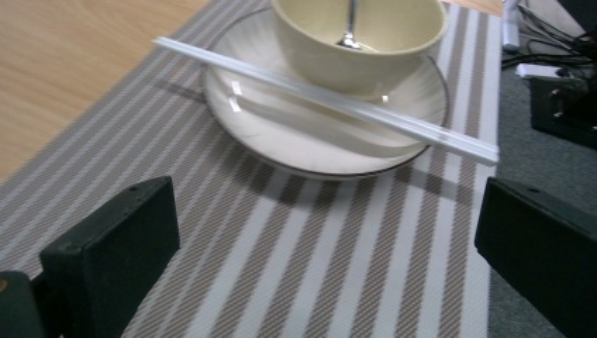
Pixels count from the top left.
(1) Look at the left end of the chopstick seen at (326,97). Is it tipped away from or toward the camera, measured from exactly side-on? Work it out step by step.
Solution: Ends: left (154,38); right (499,157)
Axis, right to left (right, down, forward): [-0.91, -0.36, 0.18]
Result: Away
